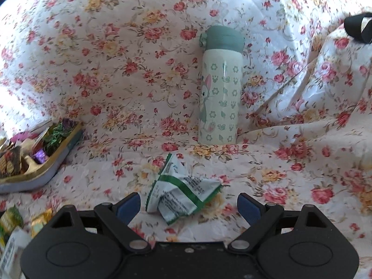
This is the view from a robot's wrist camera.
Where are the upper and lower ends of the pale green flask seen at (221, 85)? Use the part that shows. (222, 25) and (217, 146)
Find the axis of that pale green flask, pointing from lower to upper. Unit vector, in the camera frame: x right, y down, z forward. [0.02, -0.96, -0.29]
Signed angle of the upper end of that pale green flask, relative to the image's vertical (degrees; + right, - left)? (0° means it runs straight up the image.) 2
